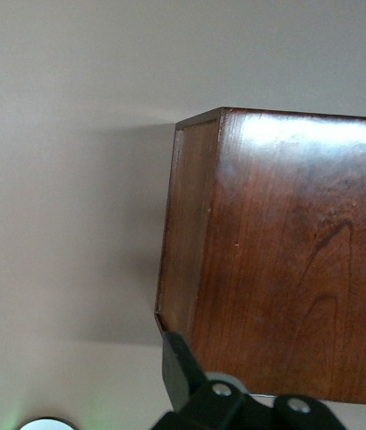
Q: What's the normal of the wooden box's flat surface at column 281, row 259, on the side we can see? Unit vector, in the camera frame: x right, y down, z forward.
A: x=0.24, y=0.17, z=-0.96
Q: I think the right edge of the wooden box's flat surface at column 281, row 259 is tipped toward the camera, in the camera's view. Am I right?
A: no
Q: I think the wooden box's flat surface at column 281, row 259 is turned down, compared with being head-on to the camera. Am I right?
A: yes
